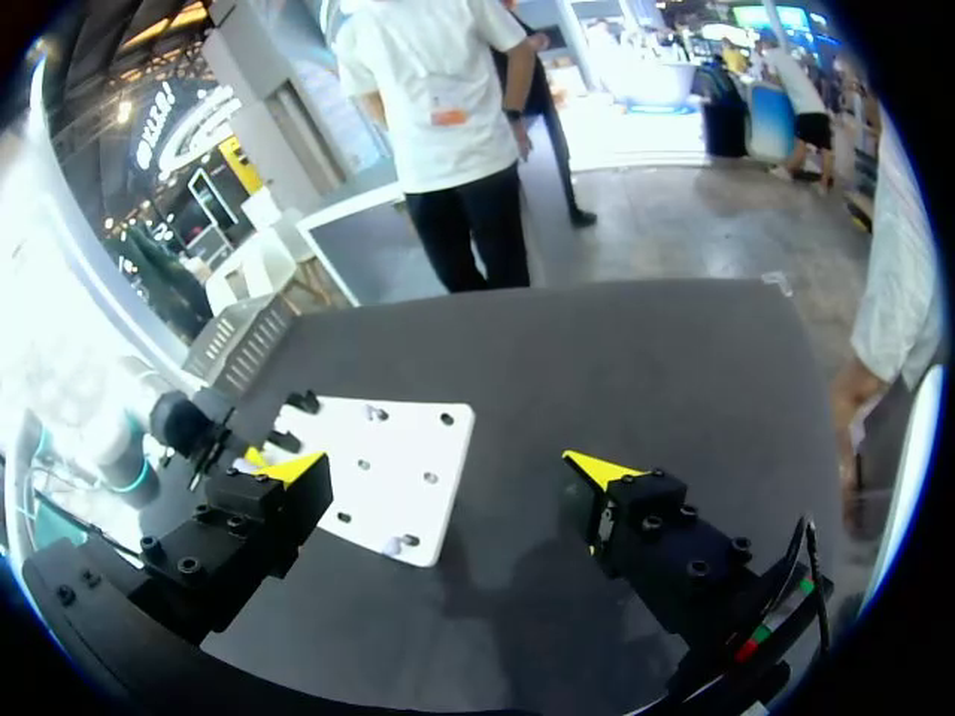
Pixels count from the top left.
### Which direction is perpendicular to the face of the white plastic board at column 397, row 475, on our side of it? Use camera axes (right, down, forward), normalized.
x=-0.32, y=-0.61, z=-0.73

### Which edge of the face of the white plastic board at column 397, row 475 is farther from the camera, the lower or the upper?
the upper edge

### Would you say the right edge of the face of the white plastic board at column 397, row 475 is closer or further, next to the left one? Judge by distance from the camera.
closer

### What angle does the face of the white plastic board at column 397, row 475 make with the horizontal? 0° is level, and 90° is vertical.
0°

